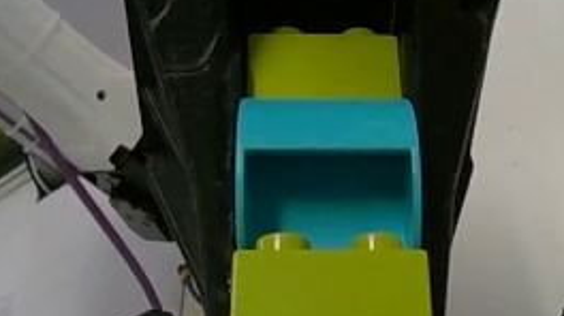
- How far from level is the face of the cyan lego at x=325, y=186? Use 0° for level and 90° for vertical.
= 49 degrees
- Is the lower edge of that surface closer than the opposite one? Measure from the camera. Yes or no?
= yes
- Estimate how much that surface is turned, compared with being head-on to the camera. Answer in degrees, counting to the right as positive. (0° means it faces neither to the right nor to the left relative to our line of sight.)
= 3
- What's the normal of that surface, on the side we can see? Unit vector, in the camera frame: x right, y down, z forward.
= x=-0.01, y=-0.27, z=-0.96
